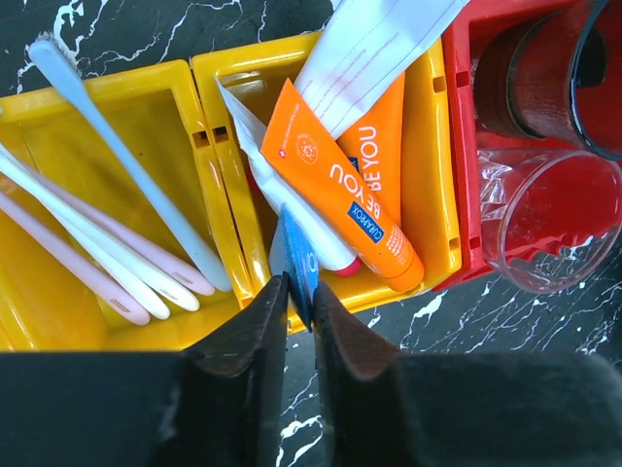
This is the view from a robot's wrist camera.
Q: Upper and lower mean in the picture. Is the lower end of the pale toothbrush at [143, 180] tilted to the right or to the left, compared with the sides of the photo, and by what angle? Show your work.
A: Ends: lower [229, 290]; upper [33, 40]
Result: Right by 38 deg.
